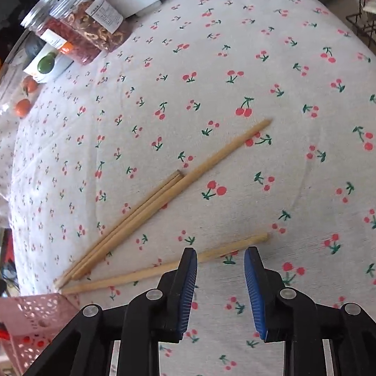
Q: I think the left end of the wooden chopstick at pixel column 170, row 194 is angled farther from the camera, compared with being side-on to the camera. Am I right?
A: yes
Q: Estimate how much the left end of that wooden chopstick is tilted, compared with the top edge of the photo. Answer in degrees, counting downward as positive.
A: 39
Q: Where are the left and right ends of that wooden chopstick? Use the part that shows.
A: column 76, row 275 and column 270, row 118
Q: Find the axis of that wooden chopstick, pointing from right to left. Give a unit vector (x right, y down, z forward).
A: x=-0.77, y=0.60, z=0.23
